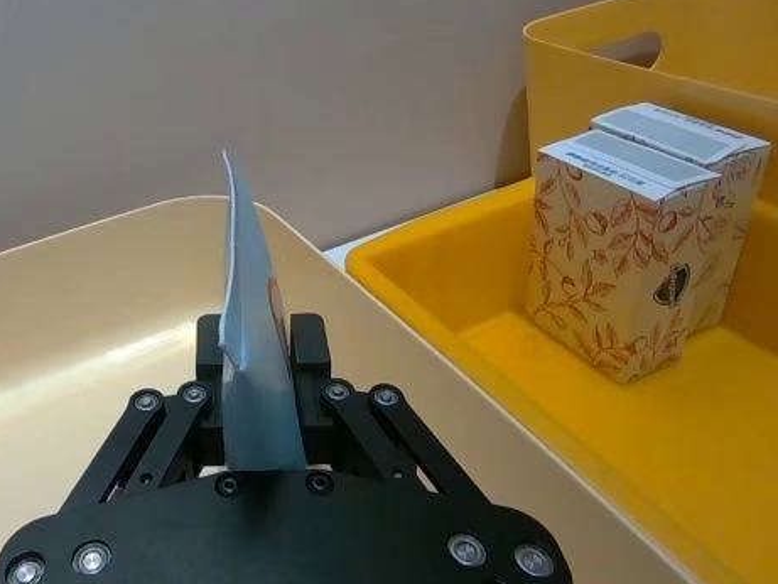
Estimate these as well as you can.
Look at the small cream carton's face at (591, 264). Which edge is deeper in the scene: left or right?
The left edge.
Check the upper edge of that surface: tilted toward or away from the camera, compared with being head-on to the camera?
Toward the camera.
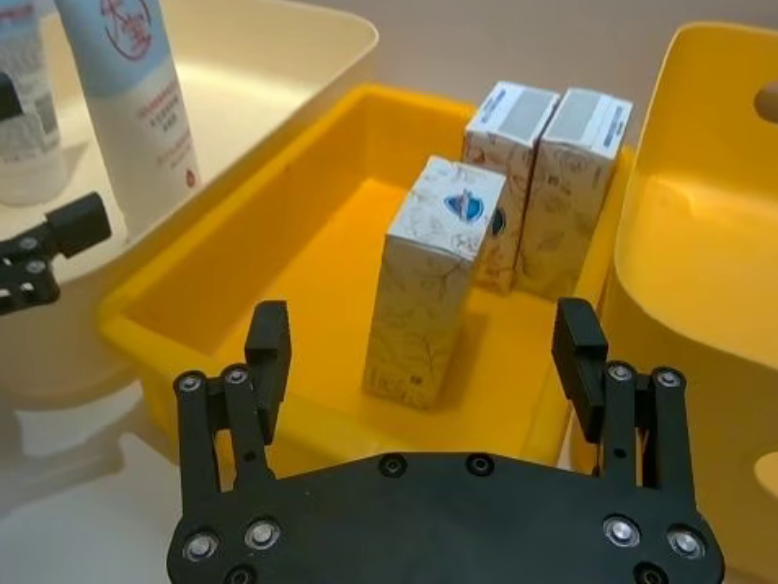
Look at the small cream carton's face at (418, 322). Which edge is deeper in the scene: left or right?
The left edge.
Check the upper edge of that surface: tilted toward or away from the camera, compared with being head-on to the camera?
Toward the camera.
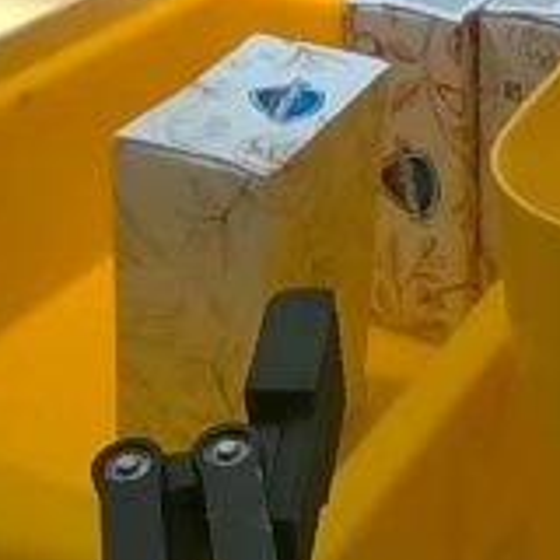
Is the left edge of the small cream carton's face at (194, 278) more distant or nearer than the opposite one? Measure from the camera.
More distant.
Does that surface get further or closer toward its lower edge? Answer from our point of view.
Further.
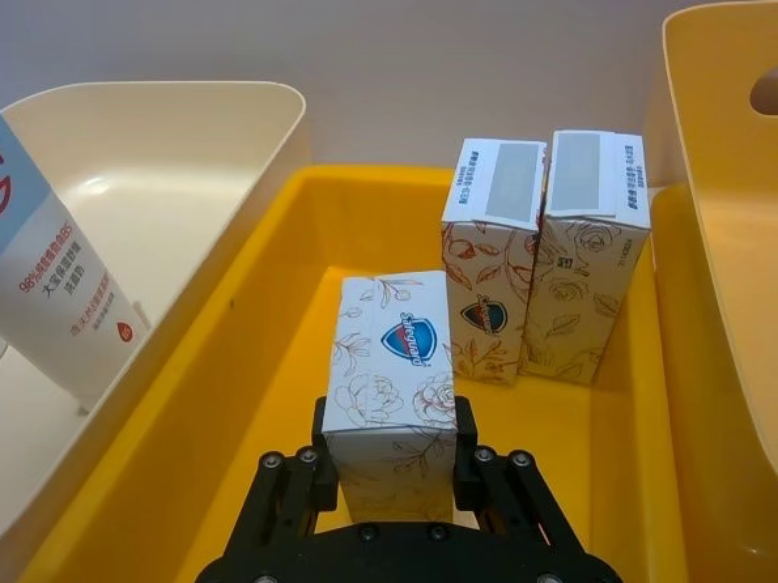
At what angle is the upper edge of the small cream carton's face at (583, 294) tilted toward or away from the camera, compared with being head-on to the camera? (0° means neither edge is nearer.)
46 degrees toward the camera.
